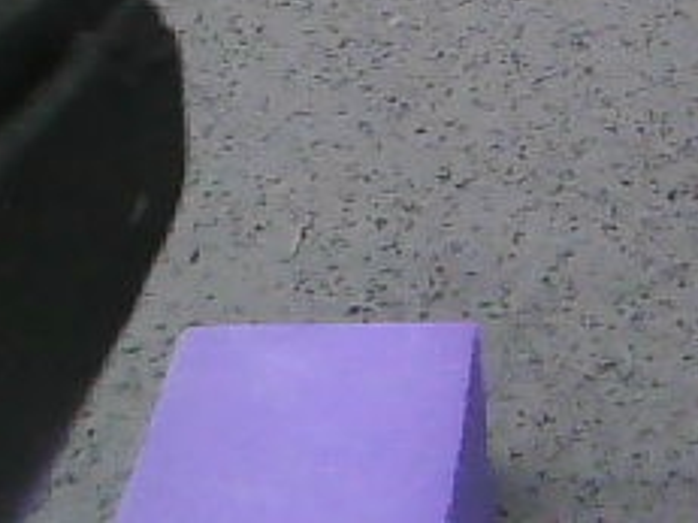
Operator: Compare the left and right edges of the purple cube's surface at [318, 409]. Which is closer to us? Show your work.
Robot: Normal (right, down, forward): (-0.12, -0.69, -0.71)
Result: Right
